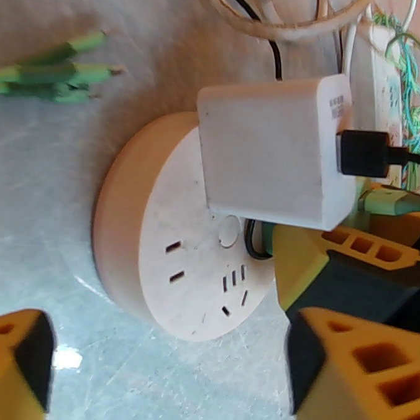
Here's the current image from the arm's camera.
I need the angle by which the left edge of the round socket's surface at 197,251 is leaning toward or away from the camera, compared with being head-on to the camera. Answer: toward the camera by 47 deg
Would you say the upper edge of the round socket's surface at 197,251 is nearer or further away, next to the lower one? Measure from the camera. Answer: nearer
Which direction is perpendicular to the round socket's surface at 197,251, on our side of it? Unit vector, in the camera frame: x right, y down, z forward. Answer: [0.73, 0.17, -0.67]
